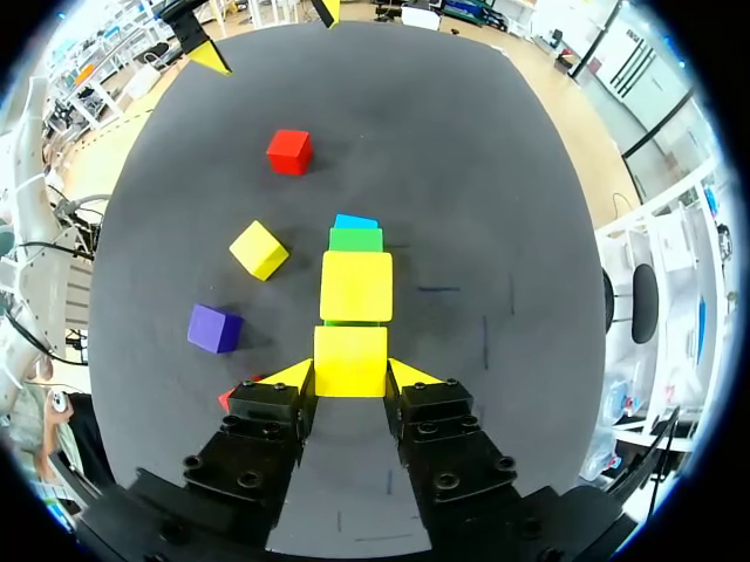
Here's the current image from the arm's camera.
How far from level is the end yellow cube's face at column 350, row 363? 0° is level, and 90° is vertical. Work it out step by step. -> Normal (right, down, forward): (0.07, -0.04, -1.00)
Up: (0.10, -0.18, -0.98)
Result: 8 degrees
